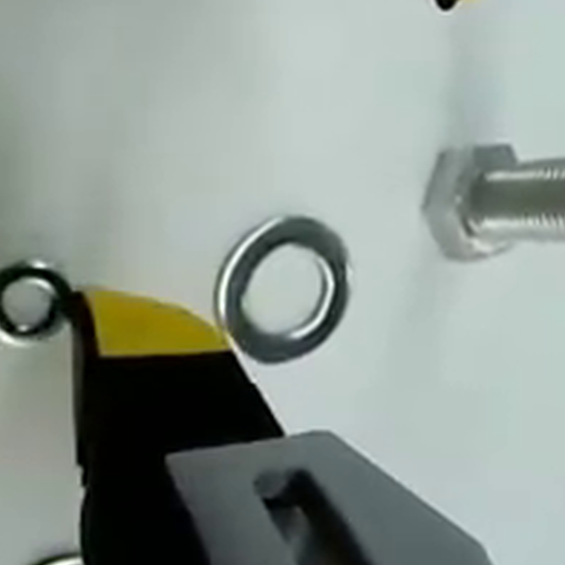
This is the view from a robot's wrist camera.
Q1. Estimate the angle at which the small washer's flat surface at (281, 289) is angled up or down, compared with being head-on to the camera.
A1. down by 12°

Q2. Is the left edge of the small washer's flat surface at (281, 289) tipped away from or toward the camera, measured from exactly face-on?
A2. toward the camera

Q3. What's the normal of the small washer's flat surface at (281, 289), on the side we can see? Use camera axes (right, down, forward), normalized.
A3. [0.44, 0.18, -0.88]

